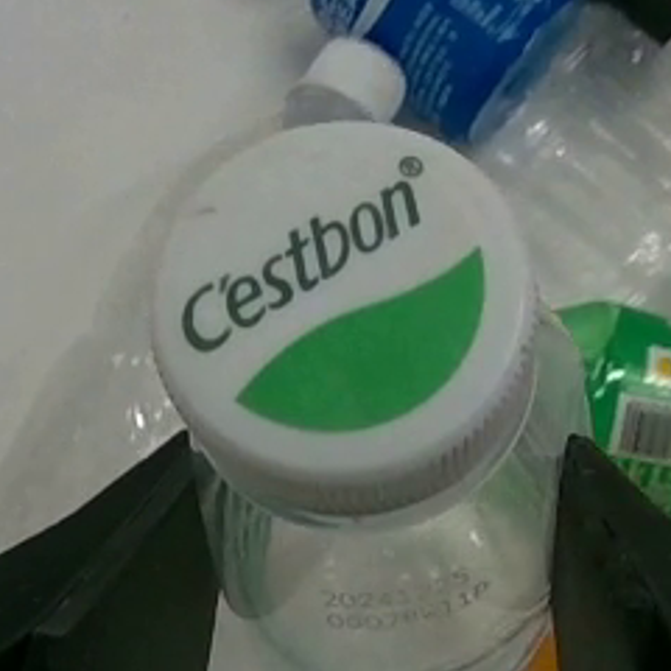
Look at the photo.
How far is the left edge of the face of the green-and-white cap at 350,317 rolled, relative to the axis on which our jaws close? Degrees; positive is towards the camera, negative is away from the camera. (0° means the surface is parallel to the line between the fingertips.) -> -3
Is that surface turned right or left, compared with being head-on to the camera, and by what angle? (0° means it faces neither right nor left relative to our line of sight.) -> 7° left
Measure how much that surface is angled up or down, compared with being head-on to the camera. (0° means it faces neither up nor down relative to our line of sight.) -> 20° up
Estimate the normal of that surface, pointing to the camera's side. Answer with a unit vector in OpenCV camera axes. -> x=-0.13, y=-0.32, z=-0.94
